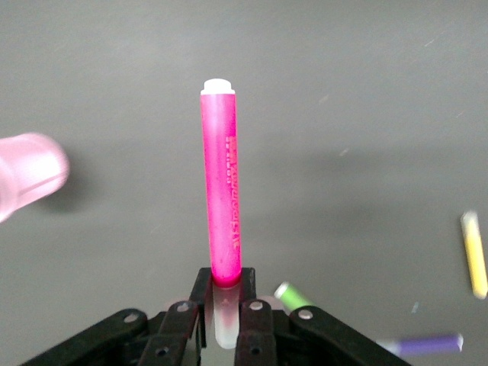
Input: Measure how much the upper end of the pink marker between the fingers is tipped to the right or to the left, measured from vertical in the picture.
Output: 3 degrees to the left
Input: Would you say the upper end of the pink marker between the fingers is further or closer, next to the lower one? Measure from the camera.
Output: closer
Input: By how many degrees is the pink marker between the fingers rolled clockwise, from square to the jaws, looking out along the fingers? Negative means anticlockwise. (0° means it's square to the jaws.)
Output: -1
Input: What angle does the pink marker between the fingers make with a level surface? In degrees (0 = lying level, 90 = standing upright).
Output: 6 degrees
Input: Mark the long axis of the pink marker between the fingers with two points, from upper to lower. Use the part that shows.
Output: (216, 78) and (227, 287)
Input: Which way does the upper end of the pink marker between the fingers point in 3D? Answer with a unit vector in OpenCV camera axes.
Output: x=-0.04, y=-0.98, z=-0.19
